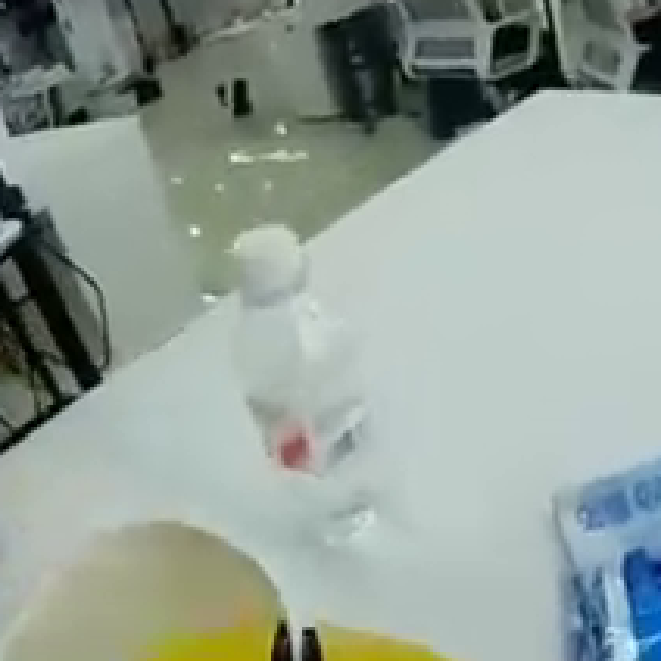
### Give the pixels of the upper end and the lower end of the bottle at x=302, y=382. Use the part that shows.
x=260, y=226 and x=345, y=537

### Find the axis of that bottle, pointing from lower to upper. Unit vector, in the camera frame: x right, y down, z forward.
[-0.23, -0.91, -0.33]

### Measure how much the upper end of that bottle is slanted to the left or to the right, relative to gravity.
right by 4°

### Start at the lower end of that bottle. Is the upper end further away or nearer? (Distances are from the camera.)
nearer

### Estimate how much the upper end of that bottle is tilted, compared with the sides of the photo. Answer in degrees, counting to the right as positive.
-15

